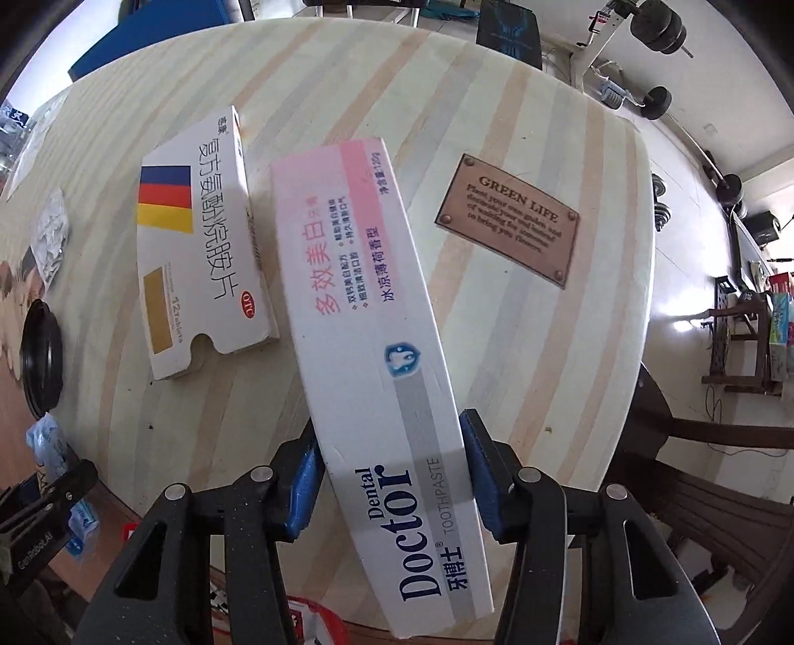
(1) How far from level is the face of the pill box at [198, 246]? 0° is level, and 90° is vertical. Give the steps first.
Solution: Normal (right, down, forward): [0.04, -0.11, -0.99]
Up: [0.05, -0.09, -0.99]
Result: 1 degree
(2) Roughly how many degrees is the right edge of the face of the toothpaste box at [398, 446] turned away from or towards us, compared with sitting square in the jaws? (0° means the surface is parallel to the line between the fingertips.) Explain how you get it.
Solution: Normal (right, down, forward): [0.00, -0.15, -0.99]
Line between the fingertips: [1.00, 0.00, 0.02]
Result: 1 degree towards
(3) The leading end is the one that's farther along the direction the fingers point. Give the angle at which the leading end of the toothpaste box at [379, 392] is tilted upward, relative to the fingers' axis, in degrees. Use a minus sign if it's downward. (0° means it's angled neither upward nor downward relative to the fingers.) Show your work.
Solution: Ends: upper [327, 144]; lower [443, 632]
Axis, lower to upper (right, down, forward): [-0.23, -0.96, 0.13]
Fingers: [-0.02, -0.22, 0.98]
Result: 70
